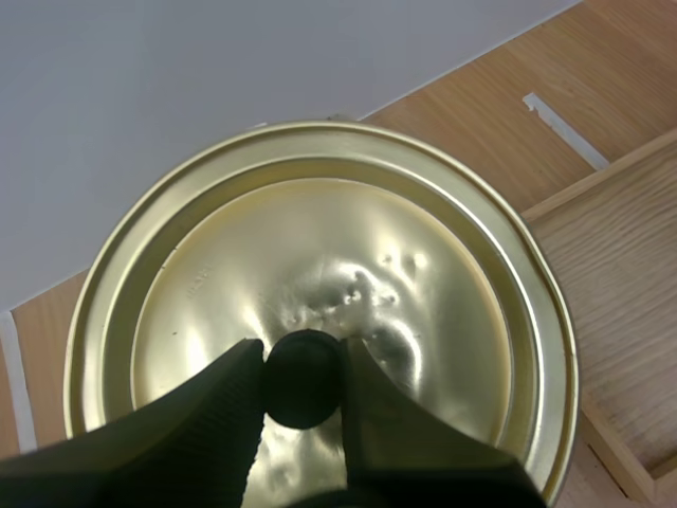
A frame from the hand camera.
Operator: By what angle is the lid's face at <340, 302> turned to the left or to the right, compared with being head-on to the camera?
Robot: Left by 5°.
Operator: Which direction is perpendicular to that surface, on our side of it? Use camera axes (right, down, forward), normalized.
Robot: [-0.09, -0.12, -0.99]
